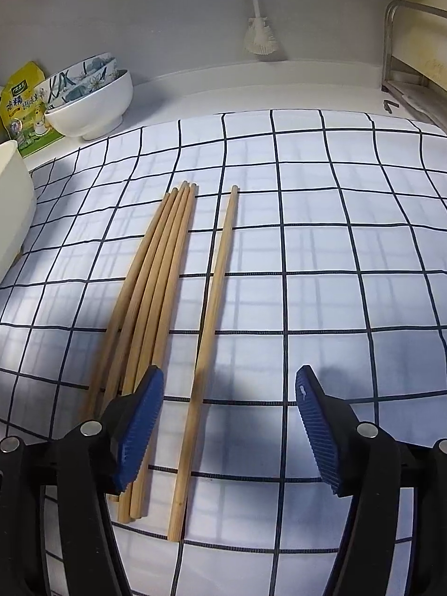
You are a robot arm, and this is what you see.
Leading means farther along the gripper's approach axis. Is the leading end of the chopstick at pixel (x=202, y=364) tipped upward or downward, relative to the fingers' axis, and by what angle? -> up by 48 degrees
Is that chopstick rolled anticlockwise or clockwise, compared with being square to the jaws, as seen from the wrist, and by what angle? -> clockwise by 11 degrees
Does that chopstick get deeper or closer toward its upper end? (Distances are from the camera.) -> deeper
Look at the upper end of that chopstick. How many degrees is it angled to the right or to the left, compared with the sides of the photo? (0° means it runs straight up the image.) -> right by 10 degrees
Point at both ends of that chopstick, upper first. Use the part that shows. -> (x=236, y=186) and (x=173, y=541)
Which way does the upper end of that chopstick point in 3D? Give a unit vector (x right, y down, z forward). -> (0.15, -0.87, 0.48)
